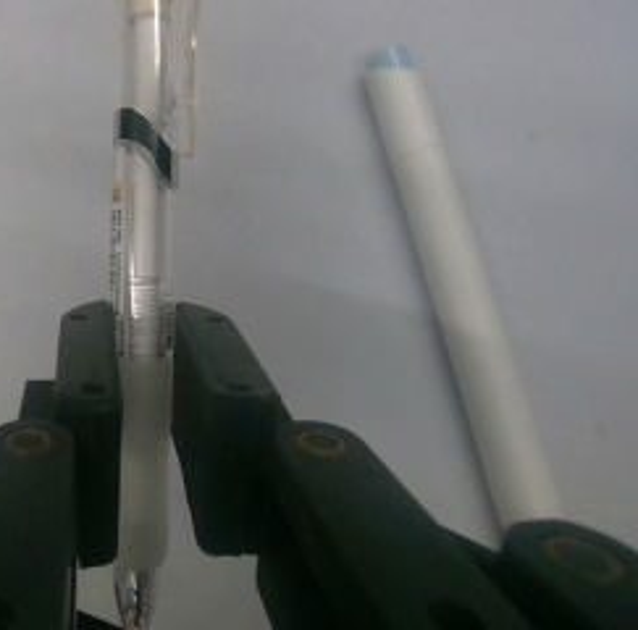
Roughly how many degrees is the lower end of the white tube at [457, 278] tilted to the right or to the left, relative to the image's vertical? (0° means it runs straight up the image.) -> right by 17°
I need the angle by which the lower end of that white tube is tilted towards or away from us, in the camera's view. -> away by 4°
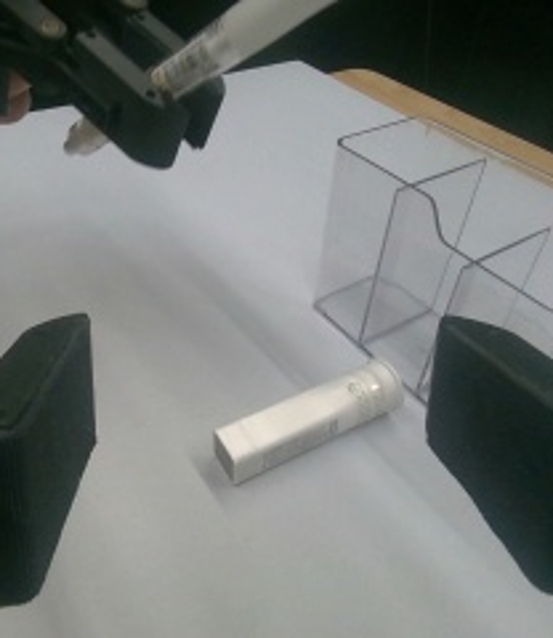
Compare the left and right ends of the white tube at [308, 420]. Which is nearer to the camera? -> left
